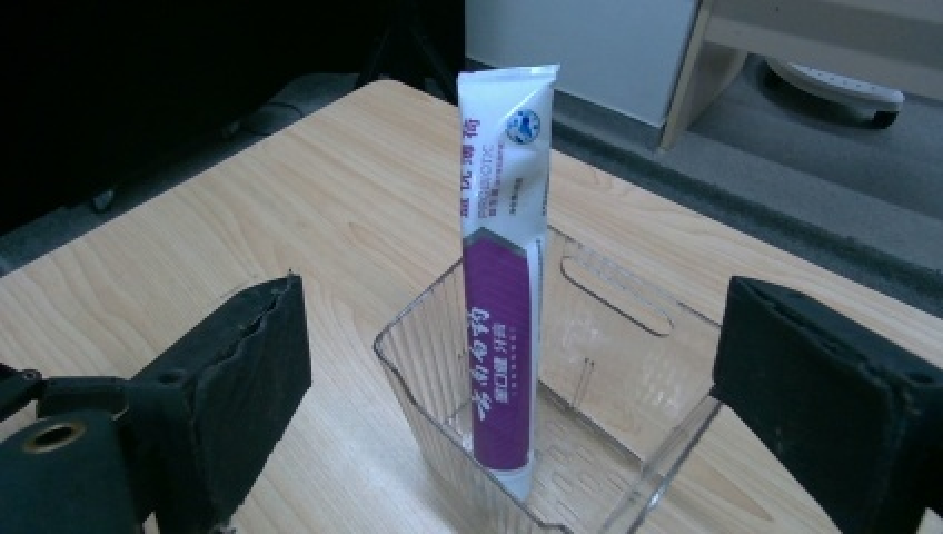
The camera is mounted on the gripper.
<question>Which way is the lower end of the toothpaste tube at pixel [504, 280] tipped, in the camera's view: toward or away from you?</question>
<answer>Away</answer>
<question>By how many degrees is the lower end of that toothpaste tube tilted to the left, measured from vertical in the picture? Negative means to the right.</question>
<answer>1</answer>
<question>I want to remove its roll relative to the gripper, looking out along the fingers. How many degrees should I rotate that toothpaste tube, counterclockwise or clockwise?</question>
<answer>0°</answer>
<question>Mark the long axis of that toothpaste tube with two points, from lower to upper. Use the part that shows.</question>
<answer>[499, 498] and [508, 65]</answer>
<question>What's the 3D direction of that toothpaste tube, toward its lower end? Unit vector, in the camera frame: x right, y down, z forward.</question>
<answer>x=0.00, y=0.97, z=0.25</answer>
